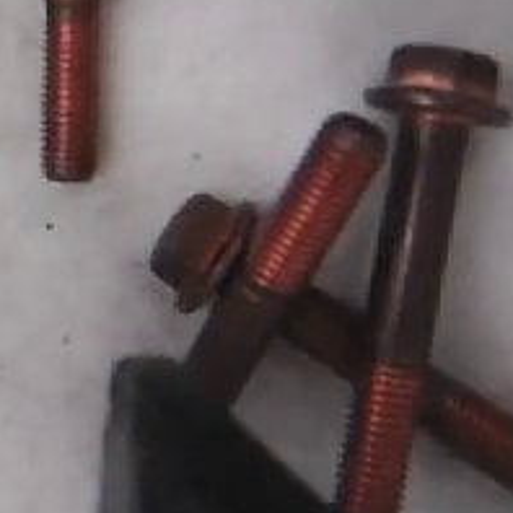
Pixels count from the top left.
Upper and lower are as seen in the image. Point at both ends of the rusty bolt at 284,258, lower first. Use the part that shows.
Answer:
202,392 and 367,122
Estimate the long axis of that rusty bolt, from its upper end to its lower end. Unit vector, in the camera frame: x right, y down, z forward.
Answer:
x=-0.46, y=0.78, z=0.43
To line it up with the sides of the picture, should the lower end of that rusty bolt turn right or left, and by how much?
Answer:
Turn it 31° right
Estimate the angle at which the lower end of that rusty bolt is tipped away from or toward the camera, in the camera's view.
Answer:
25° away from the camera
